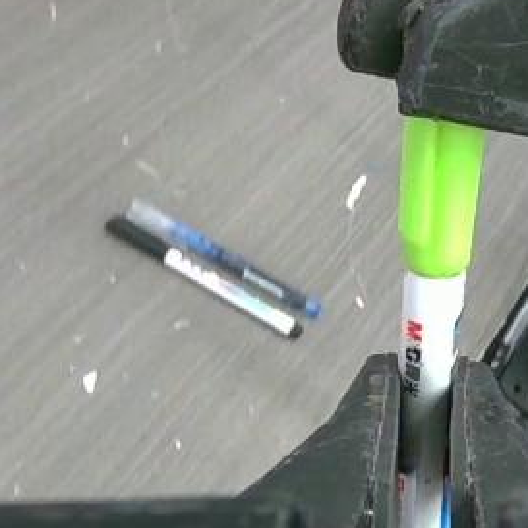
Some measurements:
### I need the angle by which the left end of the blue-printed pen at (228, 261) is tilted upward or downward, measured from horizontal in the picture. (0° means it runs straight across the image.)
up by 30°

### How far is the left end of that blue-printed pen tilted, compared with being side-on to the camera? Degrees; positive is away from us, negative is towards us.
3

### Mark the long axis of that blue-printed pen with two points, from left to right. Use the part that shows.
(131, 204) and (319, 314)

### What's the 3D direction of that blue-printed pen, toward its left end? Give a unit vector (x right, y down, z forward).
[-0.86, -0.51, 0.01]

